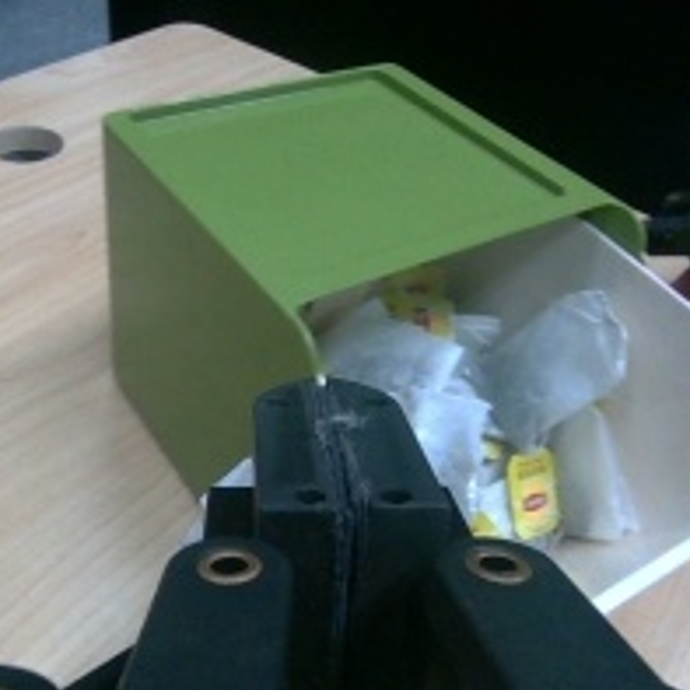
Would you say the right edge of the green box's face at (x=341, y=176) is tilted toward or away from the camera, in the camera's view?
Away from the camera
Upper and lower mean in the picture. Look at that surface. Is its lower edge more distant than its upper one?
No
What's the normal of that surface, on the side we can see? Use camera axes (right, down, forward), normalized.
[0.17, -0.77, -0.62]
